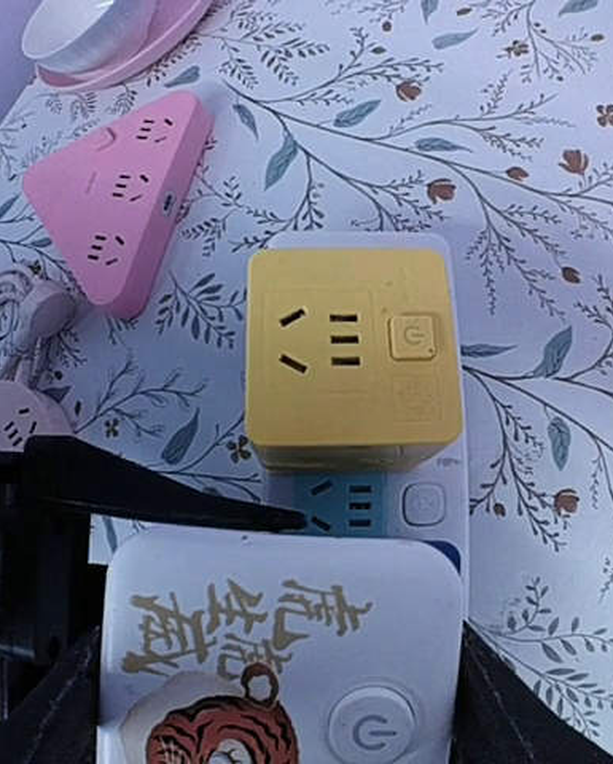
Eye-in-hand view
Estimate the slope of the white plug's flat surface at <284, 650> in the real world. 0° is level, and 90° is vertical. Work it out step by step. Normal (right, down, forward): (0.03, -0.18, -0.98)
Up: (-0.34, -0.20, -0.92)
Result: 22 deg
